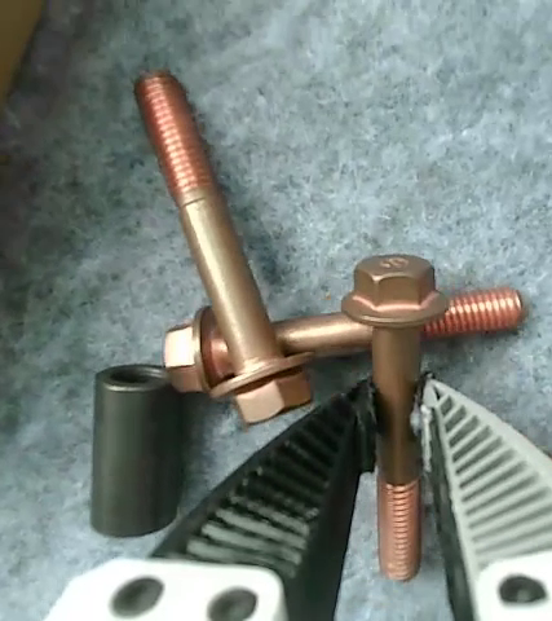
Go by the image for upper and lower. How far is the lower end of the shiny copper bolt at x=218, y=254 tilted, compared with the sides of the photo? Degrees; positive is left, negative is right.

-20

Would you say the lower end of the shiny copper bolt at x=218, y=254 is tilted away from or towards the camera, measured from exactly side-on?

Towards the camera.

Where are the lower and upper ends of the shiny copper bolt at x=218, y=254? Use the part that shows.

x=277, y=415 and x=151, y=73

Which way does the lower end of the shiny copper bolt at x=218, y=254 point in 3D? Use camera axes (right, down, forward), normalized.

[0.34, 0.92, -0.22]

